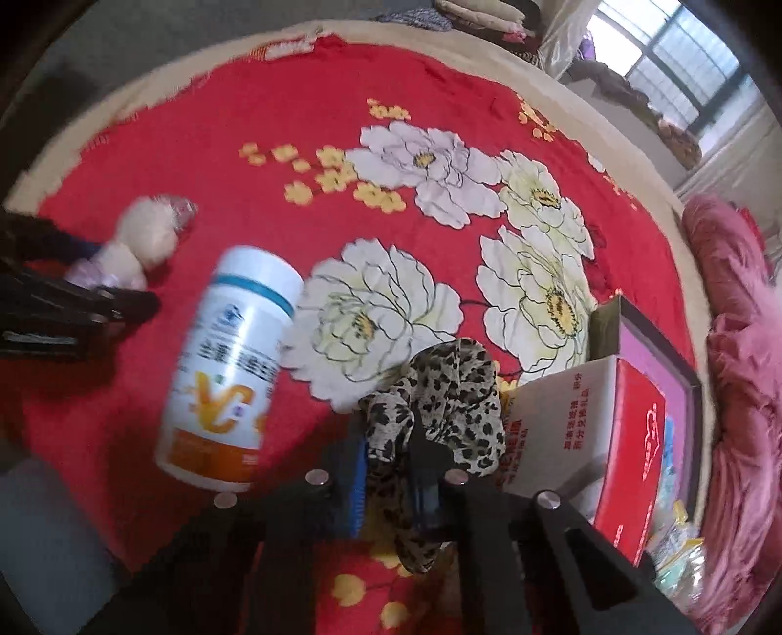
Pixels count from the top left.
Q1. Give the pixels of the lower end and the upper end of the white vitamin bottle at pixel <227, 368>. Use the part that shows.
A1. <202, 488> and <269, 252>

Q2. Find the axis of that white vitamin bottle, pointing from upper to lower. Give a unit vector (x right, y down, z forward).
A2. (-0.16, 0.89, -0.42)

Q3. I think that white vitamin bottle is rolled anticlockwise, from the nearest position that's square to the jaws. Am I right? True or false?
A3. False.

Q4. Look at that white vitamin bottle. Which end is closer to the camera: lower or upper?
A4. Lower.

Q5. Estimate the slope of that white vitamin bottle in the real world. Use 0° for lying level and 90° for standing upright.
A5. 3°.

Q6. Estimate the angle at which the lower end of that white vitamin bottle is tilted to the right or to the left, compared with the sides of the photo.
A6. 16° left.

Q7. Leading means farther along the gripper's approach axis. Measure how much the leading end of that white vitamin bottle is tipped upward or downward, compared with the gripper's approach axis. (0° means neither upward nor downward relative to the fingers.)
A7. 55° up.

